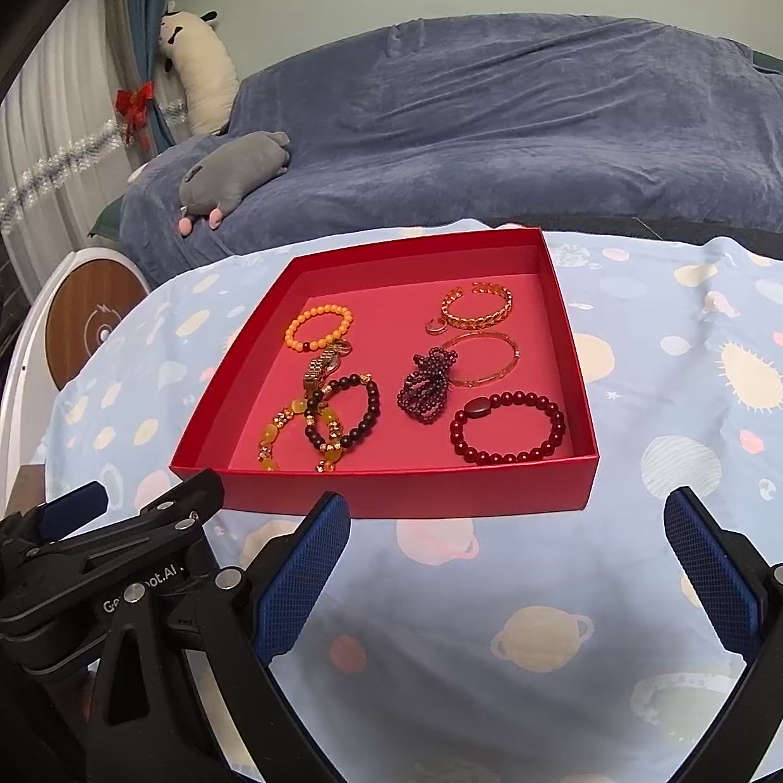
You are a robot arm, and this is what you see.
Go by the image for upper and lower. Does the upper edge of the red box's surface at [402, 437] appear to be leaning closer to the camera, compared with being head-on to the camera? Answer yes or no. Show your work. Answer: Normal (right, down, forward): x=-0.26, y=-0.68, z=-0.69
Result: No.
